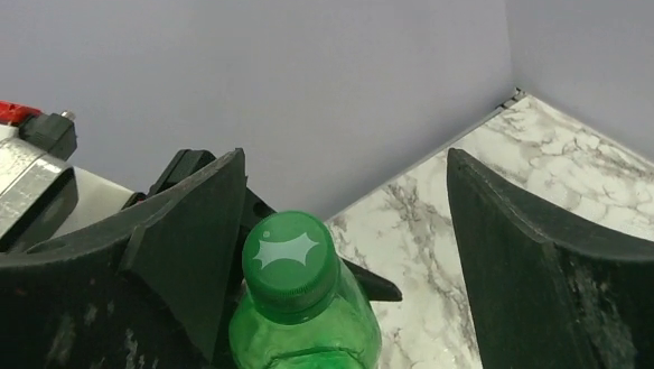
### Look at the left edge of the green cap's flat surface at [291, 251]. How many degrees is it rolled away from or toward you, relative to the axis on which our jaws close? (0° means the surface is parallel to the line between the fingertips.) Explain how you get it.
Normal (right, down, forward): x=-0.03, y=-0.50, z=-0.87
Line between the fingertips: x=1.00, y=-0.01, z=-0.09
Result: Toward by 3 deg

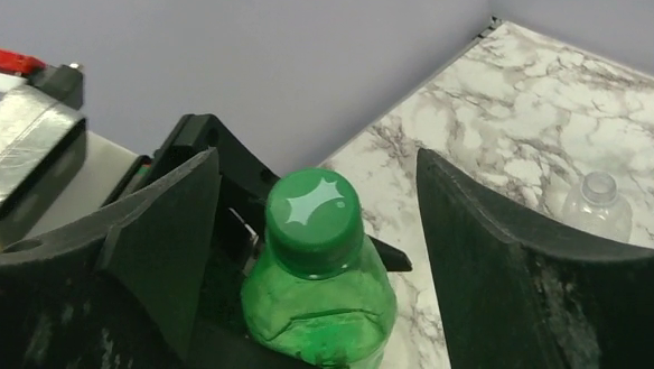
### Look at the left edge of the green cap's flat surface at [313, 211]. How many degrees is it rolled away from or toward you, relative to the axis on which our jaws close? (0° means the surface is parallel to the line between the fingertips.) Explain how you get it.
Normal (right, down, forward): x=-0.01, y=-0.39, z=-0.92
Line between the fingertips: x=1.00, y=-0.01, z=-0.03
Result: Toward by 1 deg

